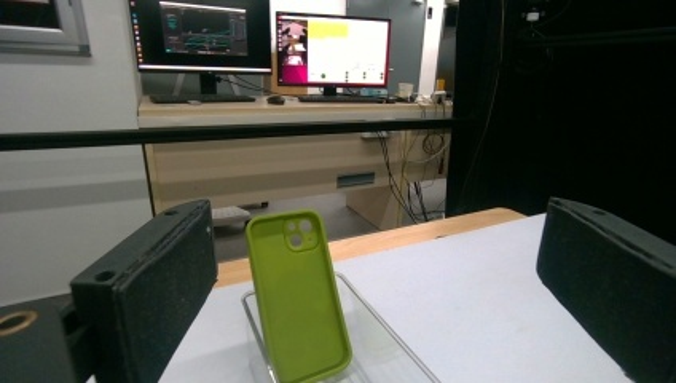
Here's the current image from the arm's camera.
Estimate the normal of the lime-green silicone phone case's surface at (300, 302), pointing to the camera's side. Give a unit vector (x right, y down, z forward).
x=0.37, y=-0.29, z=-0.88
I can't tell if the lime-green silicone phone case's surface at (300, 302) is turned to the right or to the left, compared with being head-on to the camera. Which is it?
right
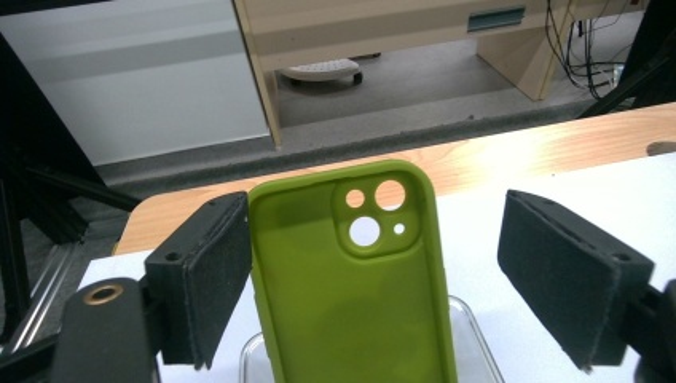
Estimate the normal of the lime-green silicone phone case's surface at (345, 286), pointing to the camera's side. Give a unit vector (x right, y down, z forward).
x=0.06, y=0.14, z=-0.99
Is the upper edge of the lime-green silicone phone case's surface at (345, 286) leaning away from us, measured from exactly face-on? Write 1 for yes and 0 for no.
0
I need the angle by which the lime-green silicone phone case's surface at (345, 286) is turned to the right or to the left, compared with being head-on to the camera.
right by 5°
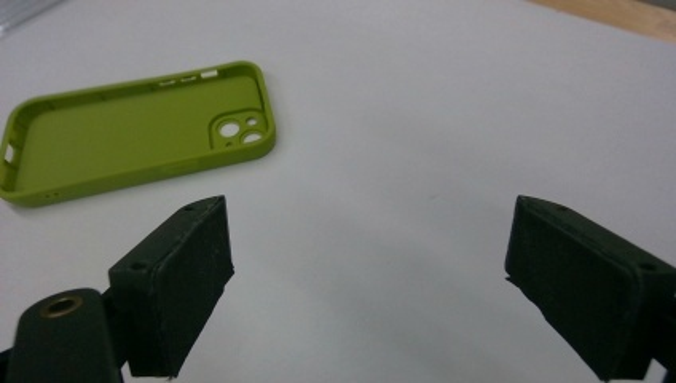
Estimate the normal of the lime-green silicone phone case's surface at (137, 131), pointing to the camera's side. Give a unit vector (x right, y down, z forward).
x=0.03, y=-0.50, z=-0.87
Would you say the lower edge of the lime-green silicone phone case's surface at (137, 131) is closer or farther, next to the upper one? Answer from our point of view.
closer
